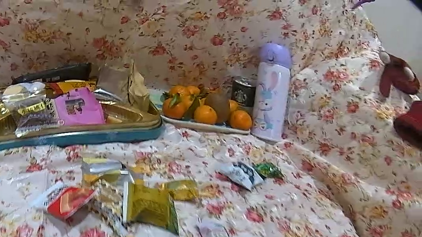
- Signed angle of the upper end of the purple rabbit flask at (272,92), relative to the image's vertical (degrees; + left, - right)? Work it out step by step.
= Ends: upper (275,44); lower (266,140)
Result: -5
